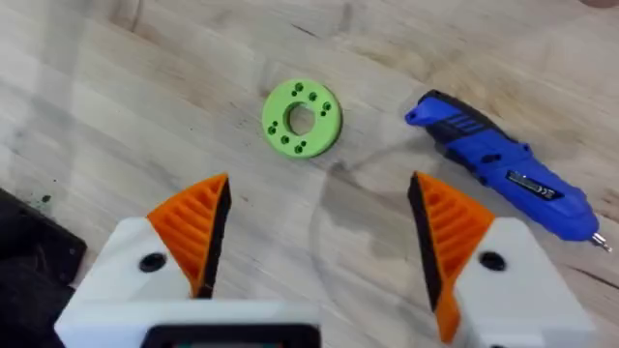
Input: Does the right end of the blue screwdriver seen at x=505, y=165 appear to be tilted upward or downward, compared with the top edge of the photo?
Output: Down.
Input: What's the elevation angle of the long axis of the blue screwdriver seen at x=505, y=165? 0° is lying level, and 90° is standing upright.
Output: 4 degrees.
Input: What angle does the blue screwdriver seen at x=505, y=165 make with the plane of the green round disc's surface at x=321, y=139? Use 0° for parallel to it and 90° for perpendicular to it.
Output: 4 degrees.
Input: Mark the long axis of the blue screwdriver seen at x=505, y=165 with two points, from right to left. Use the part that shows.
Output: x=612, y=249 and x=419, y=99
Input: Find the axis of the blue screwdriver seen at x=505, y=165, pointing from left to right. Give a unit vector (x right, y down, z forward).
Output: (0.73, 0.65, -0.20)
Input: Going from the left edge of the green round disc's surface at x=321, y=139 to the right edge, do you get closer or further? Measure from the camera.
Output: Closer.
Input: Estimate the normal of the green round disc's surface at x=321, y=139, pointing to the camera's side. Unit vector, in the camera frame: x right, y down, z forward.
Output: (-0.23, 0.08, -0.97)
